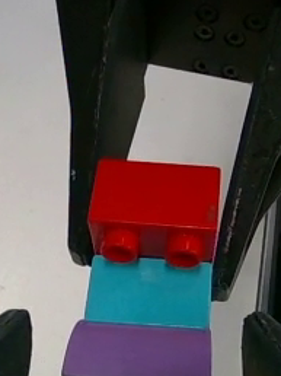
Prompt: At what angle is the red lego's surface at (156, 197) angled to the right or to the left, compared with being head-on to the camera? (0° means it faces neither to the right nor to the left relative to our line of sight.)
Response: 0 deg

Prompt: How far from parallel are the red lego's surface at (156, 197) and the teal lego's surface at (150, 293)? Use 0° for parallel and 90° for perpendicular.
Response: 8 deg

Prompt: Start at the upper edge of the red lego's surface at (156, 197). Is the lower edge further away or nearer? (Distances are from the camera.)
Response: nearer

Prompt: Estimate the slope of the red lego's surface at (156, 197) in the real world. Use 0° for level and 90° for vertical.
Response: 23 deg

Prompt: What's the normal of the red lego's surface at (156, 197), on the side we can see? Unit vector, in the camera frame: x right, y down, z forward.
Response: x=-0.02, y=-0.58, z=-0.81

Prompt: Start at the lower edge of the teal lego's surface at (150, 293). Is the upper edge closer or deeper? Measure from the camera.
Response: deeper

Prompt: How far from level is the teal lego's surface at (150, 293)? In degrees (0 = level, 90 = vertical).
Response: 28 deg

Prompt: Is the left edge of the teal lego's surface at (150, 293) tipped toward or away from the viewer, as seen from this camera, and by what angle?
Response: 4 deg away

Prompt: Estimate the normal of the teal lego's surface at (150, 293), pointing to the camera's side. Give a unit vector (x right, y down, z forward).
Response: x=-0.09, y=-0.47, z=-0.88

